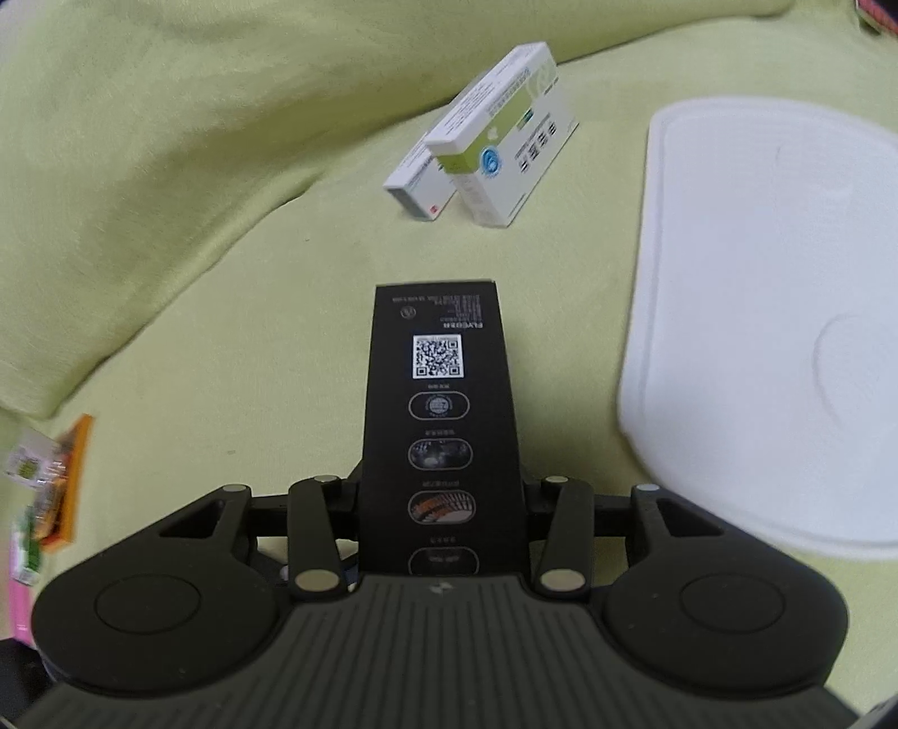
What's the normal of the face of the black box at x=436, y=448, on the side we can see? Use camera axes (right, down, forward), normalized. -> (-0.03, -0.46, -0.89)
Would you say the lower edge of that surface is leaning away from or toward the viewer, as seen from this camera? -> Toward.
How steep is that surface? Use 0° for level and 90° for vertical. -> 22°.
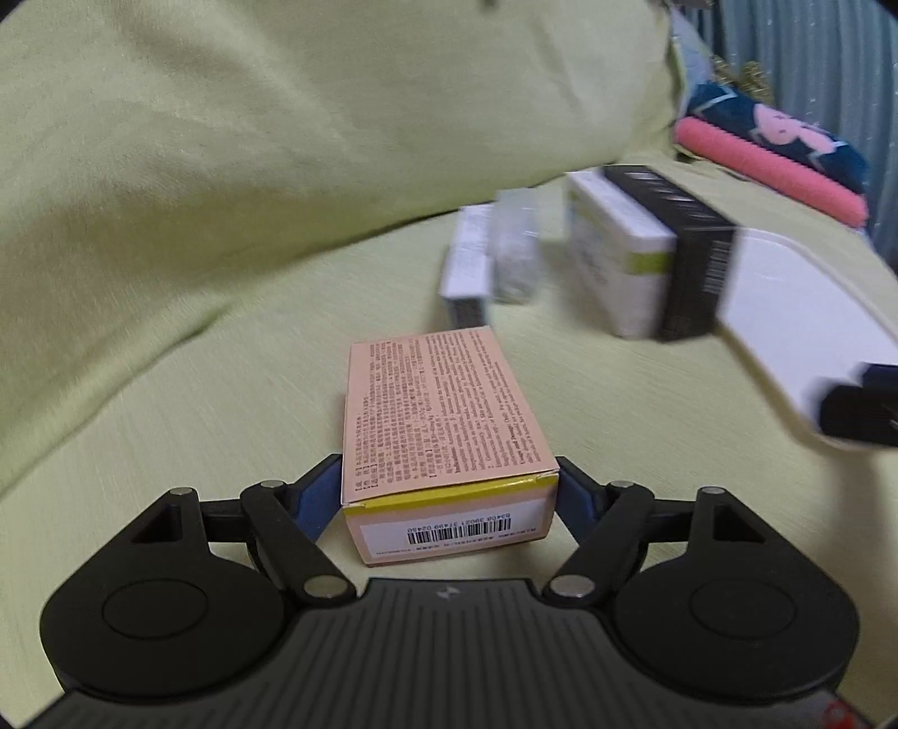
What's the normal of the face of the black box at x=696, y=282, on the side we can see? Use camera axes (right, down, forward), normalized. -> (0.08, 0.63, -0.77)
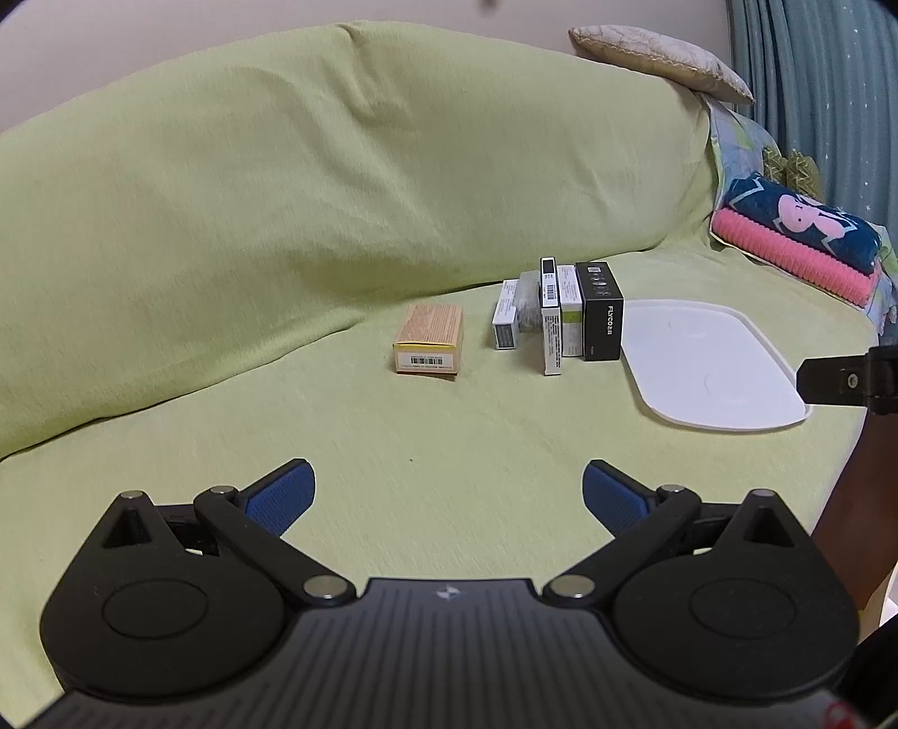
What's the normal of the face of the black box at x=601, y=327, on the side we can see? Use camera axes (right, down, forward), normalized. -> (-0.17, 0.53, -0.83)
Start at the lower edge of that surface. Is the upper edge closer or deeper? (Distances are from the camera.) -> Closer.
